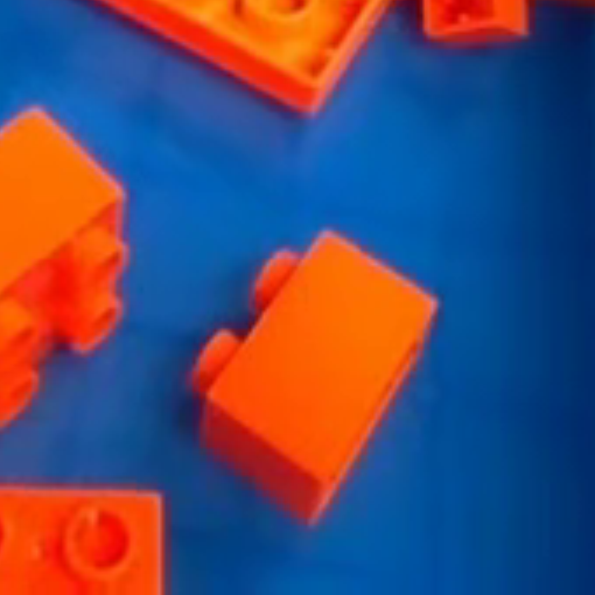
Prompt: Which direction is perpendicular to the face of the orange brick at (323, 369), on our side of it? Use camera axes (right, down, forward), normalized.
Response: (0.10, -0.44, -0.89)

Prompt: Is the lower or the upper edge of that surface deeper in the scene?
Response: upper

